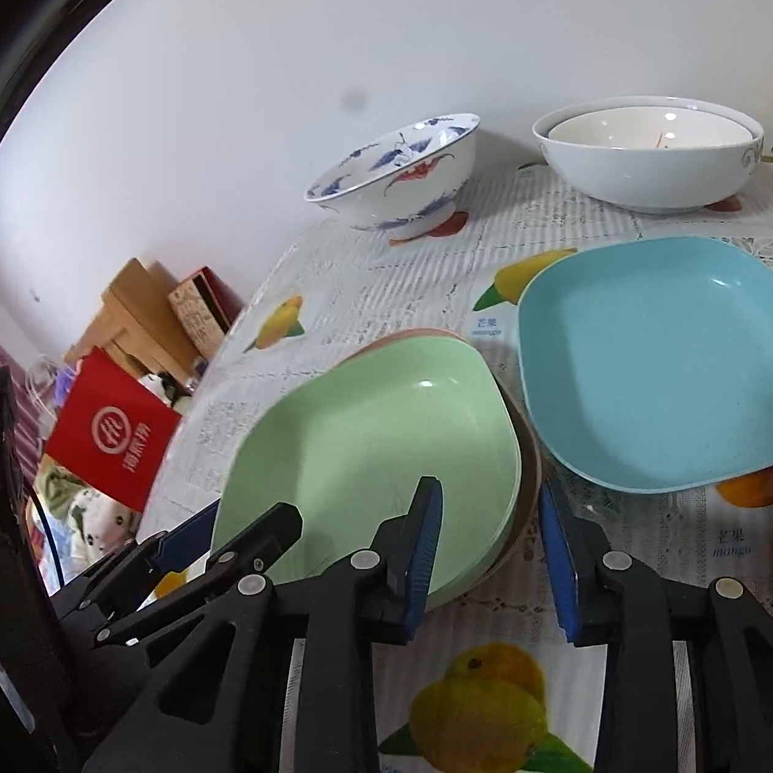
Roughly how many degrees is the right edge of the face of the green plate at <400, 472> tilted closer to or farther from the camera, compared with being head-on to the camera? 32 degrees closer
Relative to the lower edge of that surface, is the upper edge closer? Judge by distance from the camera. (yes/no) no
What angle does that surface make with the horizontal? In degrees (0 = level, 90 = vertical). 2 degrees
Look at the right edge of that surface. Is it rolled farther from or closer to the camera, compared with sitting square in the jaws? closer
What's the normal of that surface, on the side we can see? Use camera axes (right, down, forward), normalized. [-0.50, -0.56, -0.66]
